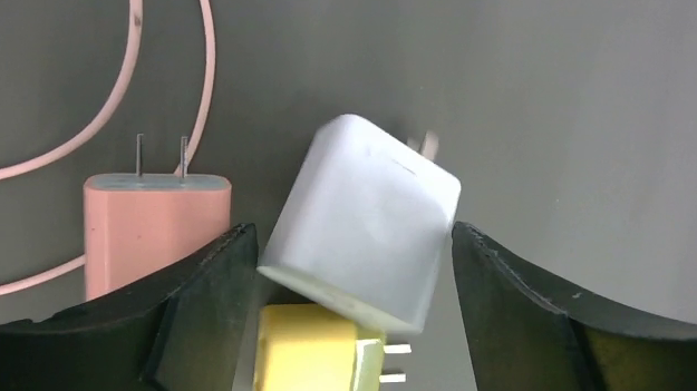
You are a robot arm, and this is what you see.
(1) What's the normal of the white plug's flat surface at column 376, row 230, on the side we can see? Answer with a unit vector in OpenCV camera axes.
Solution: [0.37, -0.06, -0.93]
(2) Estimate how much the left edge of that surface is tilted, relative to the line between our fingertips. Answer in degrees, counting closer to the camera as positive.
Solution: 23
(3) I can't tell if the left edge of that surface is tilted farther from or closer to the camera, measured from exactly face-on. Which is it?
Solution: closer
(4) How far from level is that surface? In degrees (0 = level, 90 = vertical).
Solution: 14 degrees
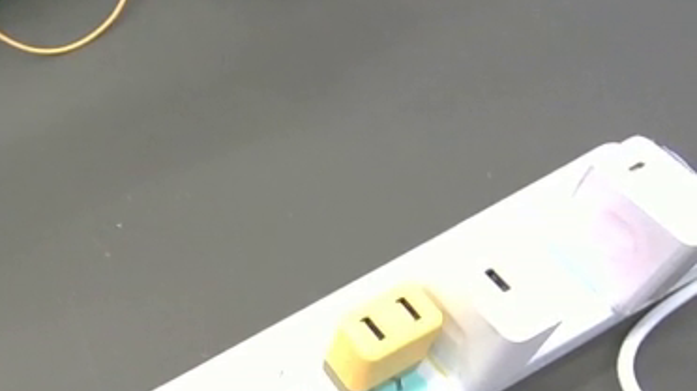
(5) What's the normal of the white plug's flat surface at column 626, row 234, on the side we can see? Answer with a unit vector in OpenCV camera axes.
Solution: [-0.72, 0.45, -0.53]
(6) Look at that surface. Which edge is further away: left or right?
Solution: left
